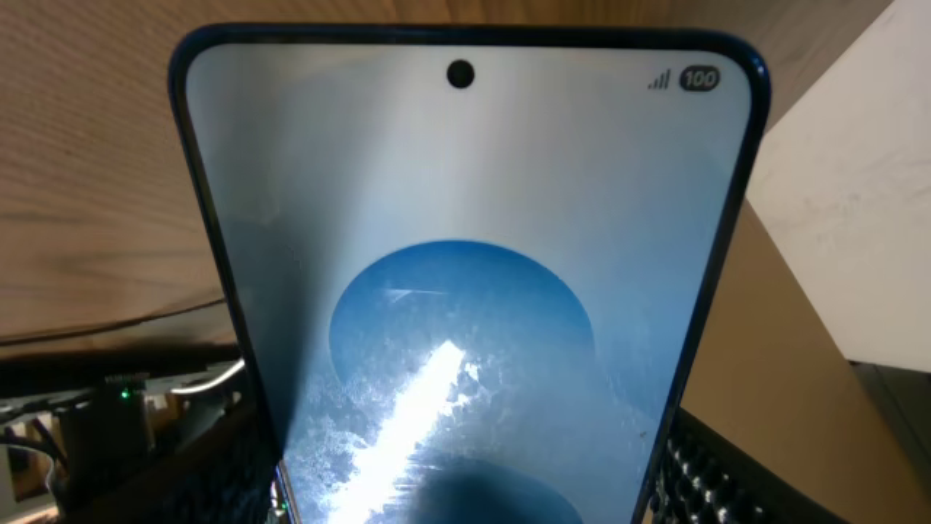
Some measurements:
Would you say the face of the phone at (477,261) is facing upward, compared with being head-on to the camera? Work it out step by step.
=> Normal (right, down, forward): (-0.05, 0.41, -0.91)
Result: no
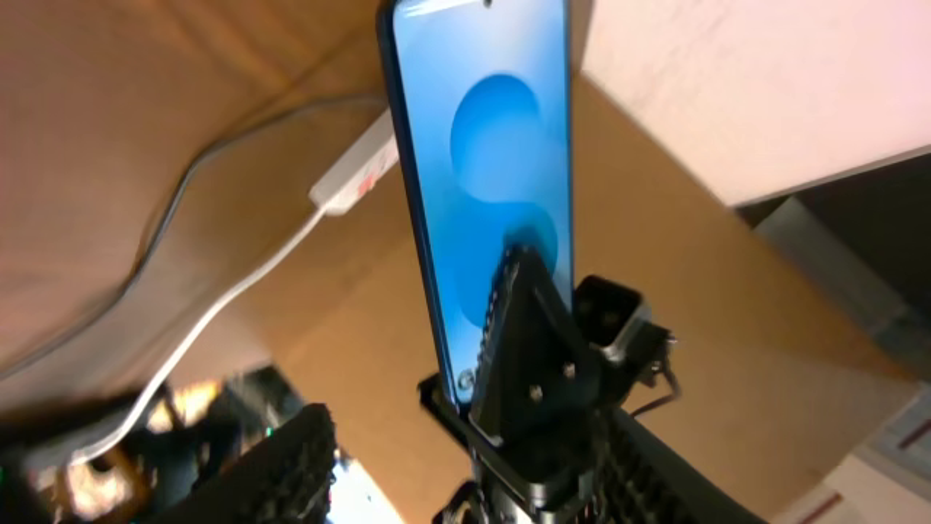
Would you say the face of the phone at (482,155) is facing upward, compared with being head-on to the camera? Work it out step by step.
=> Normal (right, down, forward): (0.57, 0.36, -0.74)
Result: no
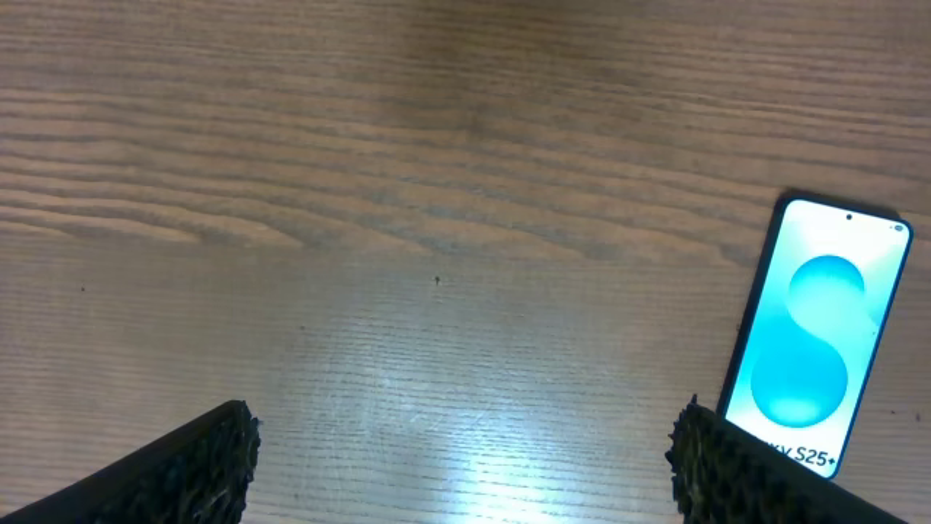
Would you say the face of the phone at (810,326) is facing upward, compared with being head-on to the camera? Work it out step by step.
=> Normal (right, down, forward): (-0.04, 0.10, -0.99)
Result: no
